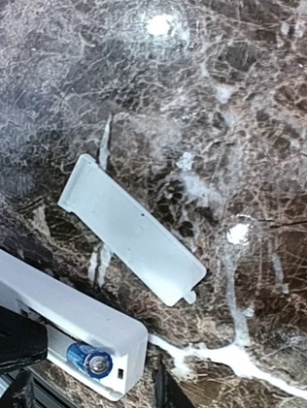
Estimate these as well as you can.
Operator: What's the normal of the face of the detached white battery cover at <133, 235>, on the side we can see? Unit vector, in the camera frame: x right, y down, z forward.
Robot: (-0.48, 0.29, -0.83)
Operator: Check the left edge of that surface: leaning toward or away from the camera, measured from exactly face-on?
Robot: Away
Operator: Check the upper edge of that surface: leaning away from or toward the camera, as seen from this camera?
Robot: Toward
